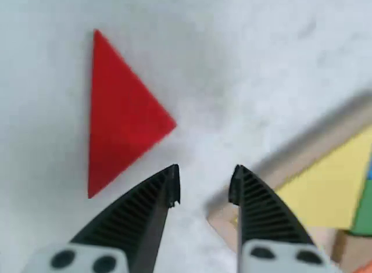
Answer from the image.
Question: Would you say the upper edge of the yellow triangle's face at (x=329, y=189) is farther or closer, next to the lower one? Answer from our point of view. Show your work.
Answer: Normal (right, down, forward): (-0.05, 0.21, -0.98)
Result: closer

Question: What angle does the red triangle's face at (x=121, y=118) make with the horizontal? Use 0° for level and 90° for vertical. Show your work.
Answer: Normal (right, down, forward): (-0.08, 0.22, -0.97)
Up: (-0.04, 0.24, -0.97)
Result: 2°

